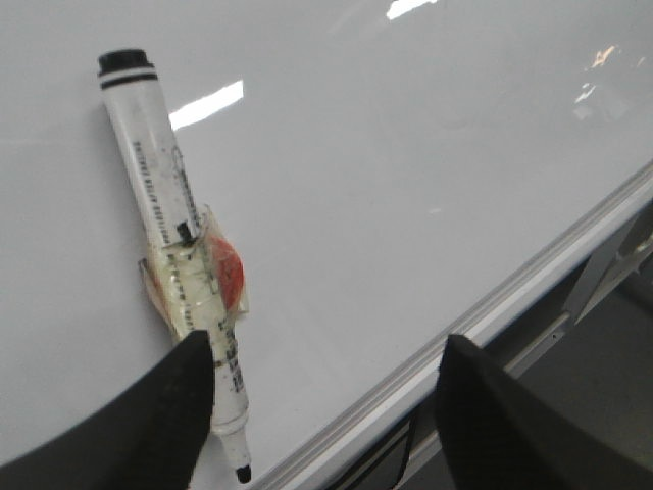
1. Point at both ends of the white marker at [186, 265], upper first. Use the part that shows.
[113, 52] and [256, 477]
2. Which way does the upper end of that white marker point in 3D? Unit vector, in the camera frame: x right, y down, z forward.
[-0.25, -0.93, -0.25]
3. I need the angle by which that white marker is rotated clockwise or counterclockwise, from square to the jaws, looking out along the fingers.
CCW by 17 degrees
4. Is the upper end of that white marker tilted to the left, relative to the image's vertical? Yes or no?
yes
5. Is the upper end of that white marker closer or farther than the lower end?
closer
